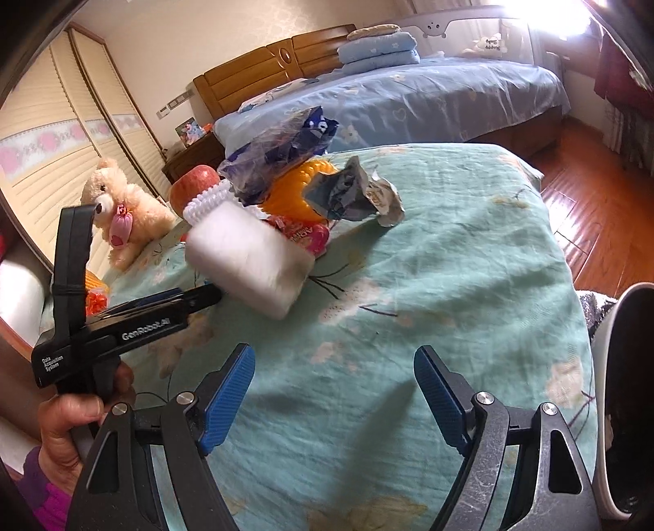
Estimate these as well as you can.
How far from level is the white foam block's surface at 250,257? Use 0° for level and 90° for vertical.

52°

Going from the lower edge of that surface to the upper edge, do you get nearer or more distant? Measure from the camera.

more distant

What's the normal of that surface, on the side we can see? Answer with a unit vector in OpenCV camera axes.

(0.50, -0.43, -0.76)

